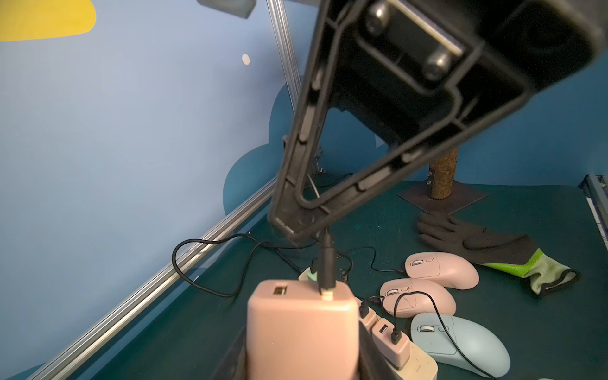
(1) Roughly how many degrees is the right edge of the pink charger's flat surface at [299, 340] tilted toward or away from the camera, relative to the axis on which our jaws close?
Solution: 1° toward
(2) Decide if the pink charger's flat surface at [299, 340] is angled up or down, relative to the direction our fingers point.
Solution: Up
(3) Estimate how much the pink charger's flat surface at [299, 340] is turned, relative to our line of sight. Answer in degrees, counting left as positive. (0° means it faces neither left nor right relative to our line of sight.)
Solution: 2
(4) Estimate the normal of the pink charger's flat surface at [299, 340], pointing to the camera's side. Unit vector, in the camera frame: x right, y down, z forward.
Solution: x=0.00, y=-0.10, z=-0.99
